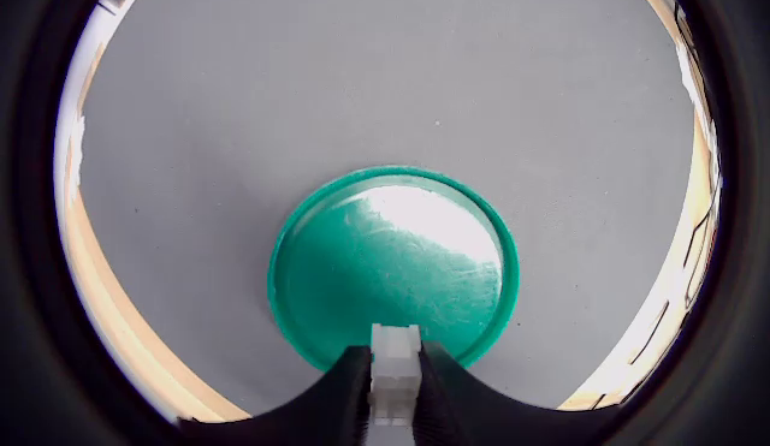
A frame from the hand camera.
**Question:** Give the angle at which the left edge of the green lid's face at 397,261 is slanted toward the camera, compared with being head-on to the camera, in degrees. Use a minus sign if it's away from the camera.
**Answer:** 4

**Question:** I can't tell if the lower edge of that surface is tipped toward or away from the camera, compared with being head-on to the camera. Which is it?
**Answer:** Away.

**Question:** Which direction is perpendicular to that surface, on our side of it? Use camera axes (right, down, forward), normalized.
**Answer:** x=0.02, y=0.11, z=-0.99

